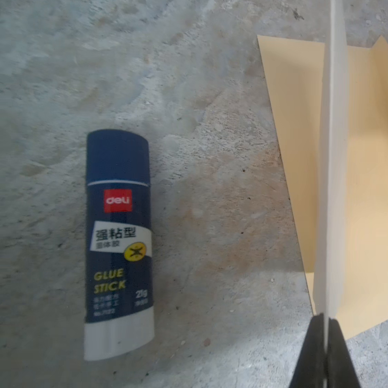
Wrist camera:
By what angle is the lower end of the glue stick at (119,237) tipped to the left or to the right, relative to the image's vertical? 2 deg right
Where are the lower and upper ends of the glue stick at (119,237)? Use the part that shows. (122,353) and (116,129)
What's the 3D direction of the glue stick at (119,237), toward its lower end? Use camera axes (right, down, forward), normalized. x=0.06, y=0.98, z=-0.20
